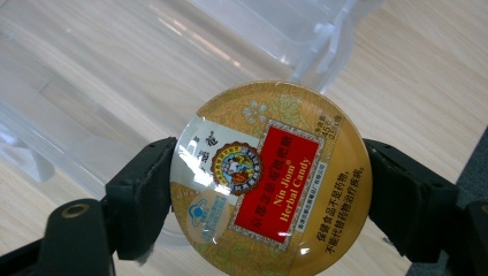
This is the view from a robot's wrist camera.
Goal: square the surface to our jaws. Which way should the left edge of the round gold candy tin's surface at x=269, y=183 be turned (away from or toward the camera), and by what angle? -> Turn it 3 degrees toward the camera.
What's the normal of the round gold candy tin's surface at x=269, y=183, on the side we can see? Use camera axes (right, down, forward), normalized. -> (-0.05, -0.03, -1.00)
